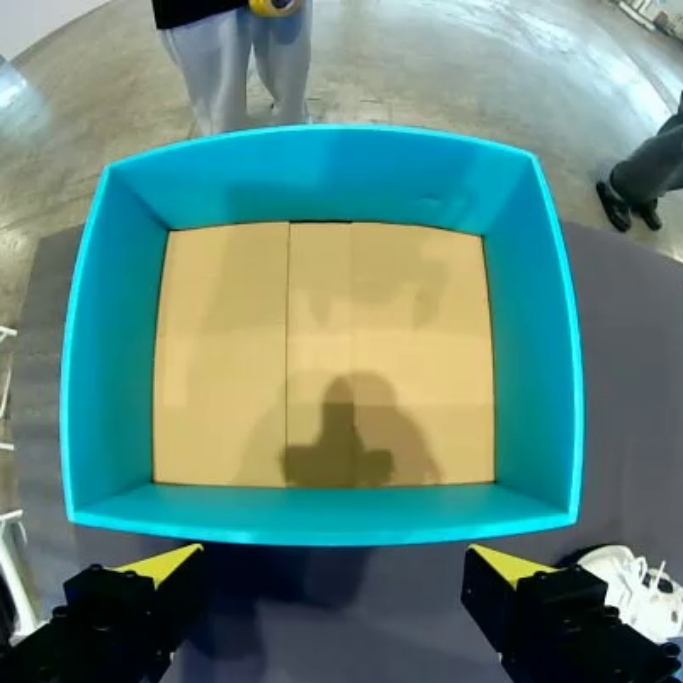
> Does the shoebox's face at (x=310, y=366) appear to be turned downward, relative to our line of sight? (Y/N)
N
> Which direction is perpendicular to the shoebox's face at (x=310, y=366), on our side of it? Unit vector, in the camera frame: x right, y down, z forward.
[0.02, -0.21, -0.98]
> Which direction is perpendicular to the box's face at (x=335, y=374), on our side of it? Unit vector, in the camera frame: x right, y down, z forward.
[0.02, -0.21, -0.98]
